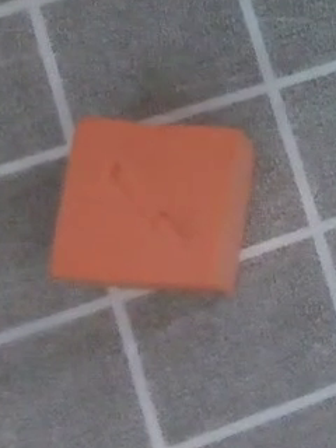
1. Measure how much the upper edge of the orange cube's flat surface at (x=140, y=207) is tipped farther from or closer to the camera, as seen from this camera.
farther by 6°
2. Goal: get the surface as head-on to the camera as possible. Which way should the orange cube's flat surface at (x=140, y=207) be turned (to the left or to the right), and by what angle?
turn it right by 6°
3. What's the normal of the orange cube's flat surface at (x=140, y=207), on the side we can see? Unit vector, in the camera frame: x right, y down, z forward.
[-0.09, -0.10, -0.99]
